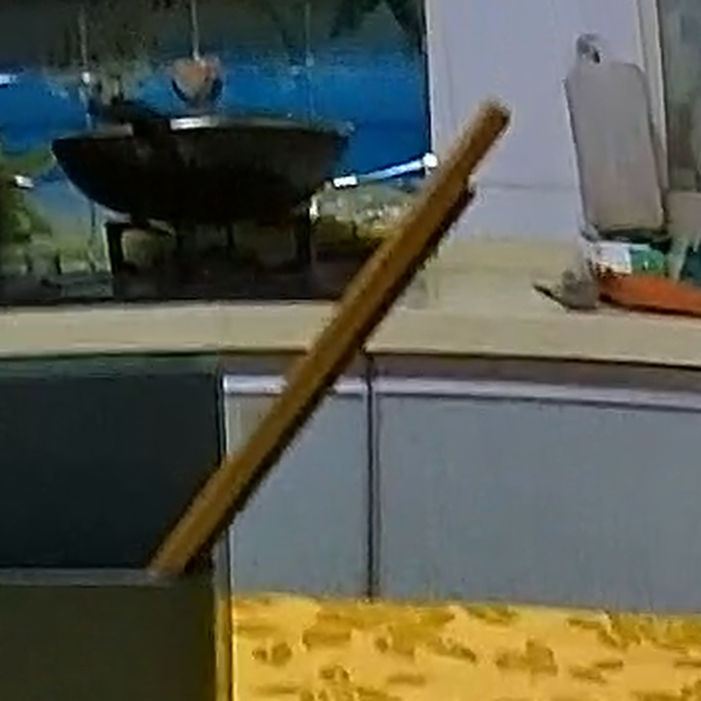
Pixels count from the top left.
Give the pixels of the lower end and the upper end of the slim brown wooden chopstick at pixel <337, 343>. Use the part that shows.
<164, 581> and <506, 108>
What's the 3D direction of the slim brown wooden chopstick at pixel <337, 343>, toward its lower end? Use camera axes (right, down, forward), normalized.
(-0.55, 0.74, 0.38)
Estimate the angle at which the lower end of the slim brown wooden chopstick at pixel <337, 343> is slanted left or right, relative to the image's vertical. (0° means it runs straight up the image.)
left by 36 deg
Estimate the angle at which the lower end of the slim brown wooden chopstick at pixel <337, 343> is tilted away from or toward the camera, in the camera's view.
away by 24 deg
